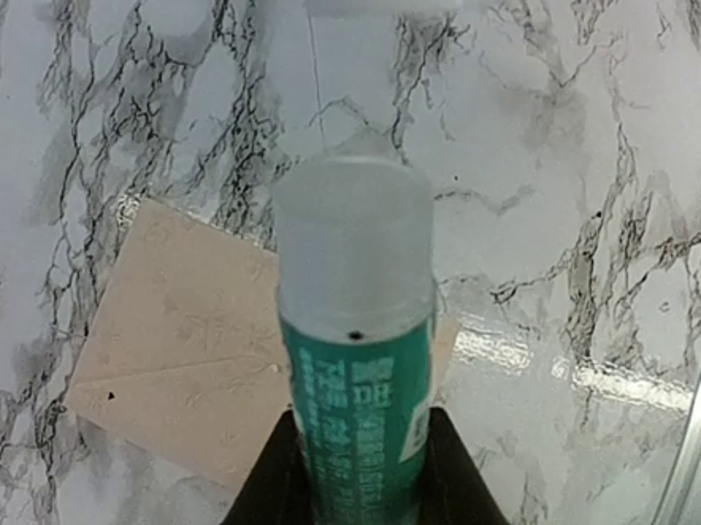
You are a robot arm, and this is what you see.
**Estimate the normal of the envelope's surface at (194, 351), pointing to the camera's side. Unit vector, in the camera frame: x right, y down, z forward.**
x=0.04, y=-0.08, z=-1.00

